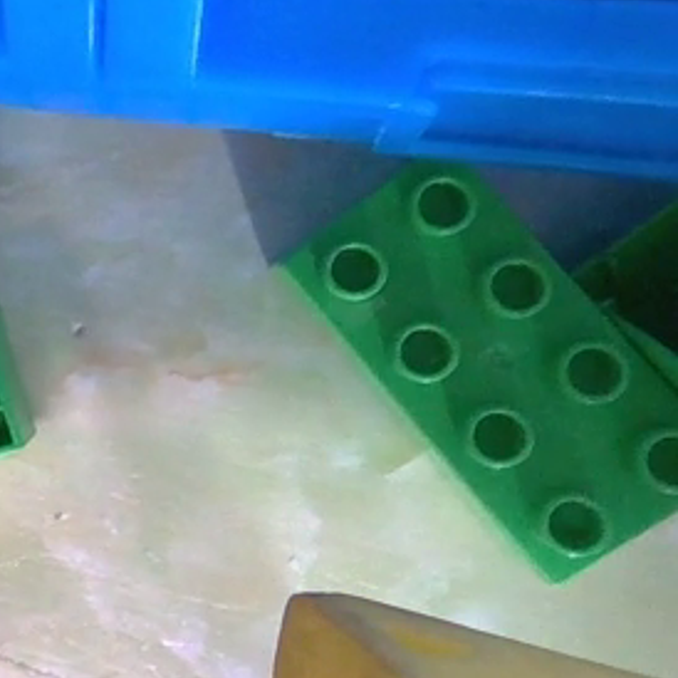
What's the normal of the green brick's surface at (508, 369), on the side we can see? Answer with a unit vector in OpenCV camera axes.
x=0.17, y=0.04, z=-0.98
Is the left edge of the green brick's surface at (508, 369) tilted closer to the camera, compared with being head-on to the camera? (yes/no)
yes
